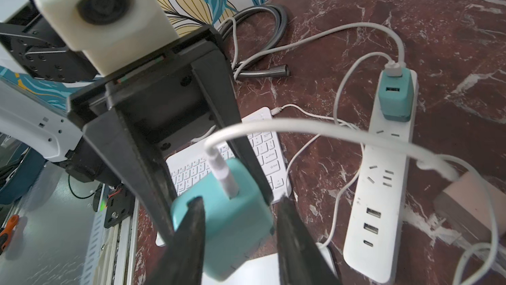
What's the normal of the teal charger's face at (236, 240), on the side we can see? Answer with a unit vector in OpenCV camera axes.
[0.41, 0.55, -0.73]
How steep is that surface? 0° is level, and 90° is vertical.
82 deg
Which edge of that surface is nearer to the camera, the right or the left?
left
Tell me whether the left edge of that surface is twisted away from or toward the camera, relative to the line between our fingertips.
toward
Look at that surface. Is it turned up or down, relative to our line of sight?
down
